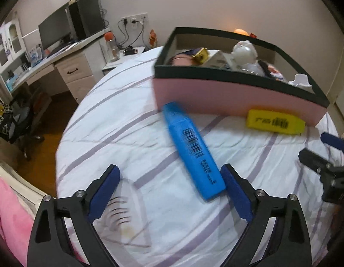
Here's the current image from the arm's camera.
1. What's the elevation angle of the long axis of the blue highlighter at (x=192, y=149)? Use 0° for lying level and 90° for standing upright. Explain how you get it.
Ends: upper (x=167, y=103); lower (x=216, y=195)
Axis, lower to upper (right, down, forward): [-0.39, -0.78, 0.49]
Up: [-0.04, -0.58, -0.82]
Result: 4 degrees
